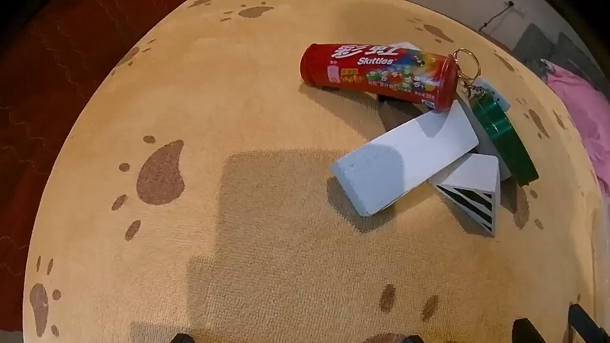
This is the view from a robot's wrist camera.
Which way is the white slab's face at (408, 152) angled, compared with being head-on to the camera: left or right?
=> right
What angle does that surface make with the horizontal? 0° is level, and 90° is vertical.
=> 20°
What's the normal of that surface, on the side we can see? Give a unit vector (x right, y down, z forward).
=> (0.16, -0.16, -0.97)
